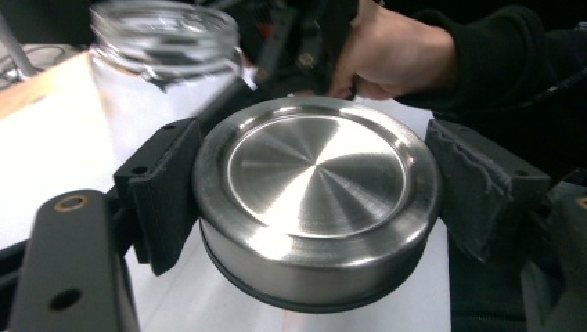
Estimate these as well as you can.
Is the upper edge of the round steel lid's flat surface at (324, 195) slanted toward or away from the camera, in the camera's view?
away
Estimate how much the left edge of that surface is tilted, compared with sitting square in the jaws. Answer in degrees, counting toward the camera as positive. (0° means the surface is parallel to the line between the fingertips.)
0
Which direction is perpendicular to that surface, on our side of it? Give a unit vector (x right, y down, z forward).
[0.00, -0.68, -0.73]
